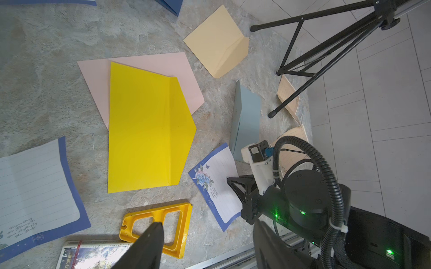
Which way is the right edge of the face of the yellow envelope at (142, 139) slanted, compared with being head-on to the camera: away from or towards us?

away from us

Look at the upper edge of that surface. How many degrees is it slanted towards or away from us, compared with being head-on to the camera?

away from us by 8 degrees

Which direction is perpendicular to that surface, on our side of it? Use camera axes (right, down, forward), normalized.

x=0.58, y=-0.16, z=-0.80

